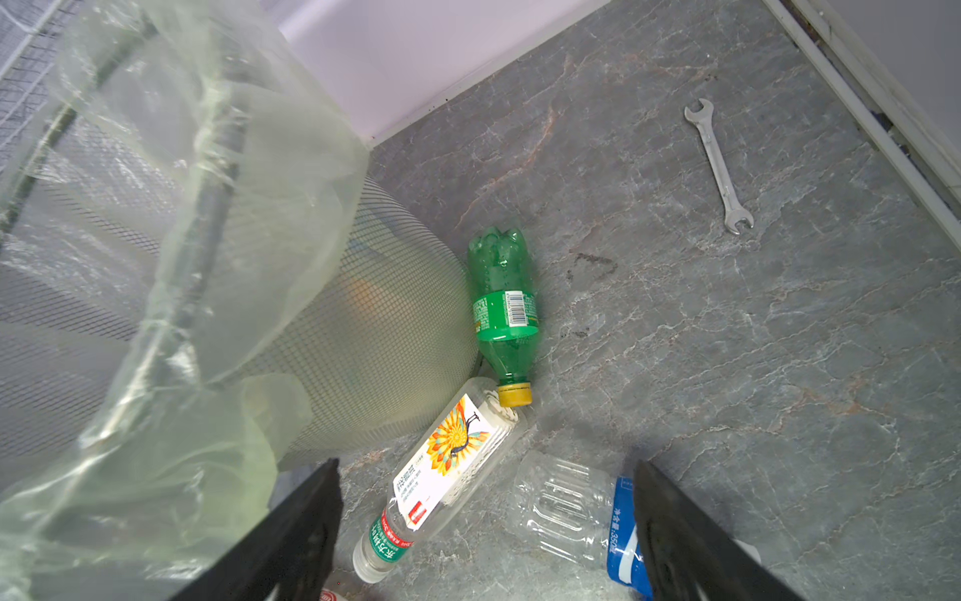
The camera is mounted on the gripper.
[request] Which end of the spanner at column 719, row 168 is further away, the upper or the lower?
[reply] The upper end.
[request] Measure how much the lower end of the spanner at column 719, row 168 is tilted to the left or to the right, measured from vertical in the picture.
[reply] 19 degrees to the right.
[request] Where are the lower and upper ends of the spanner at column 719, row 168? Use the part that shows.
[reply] column 742, row 233 and column 695, row 101
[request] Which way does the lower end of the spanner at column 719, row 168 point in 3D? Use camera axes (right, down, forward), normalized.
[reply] x=0.08, y=0.95, z=-0.30
